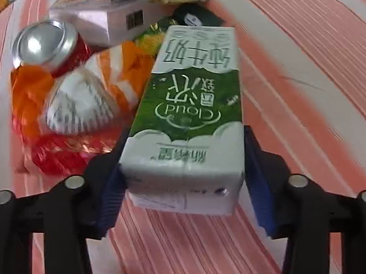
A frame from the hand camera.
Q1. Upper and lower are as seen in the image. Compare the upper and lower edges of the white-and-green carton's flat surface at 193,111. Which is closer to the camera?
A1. The lower edge

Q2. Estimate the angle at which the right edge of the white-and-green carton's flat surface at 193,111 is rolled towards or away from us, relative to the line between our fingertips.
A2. 2° towards us

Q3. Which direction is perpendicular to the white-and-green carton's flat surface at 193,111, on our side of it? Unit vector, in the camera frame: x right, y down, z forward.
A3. x=-0.03, y=-0.56, z=-0.83

